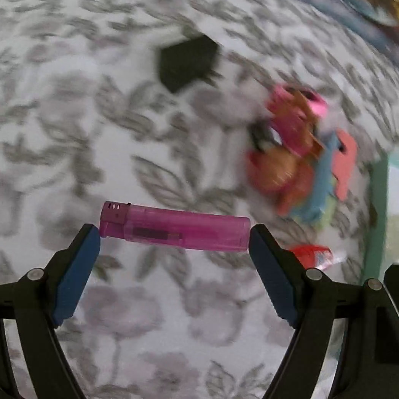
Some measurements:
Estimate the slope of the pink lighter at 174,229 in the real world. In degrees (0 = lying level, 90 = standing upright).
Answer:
1°
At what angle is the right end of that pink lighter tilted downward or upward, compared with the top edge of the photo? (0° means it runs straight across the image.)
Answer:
down by 8°
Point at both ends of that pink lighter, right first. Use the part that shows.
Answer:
249,238 and 100,217
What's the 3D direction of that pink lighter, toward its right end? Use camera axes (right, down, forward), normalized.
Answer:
x=0.98, y=0.14, z=0.12
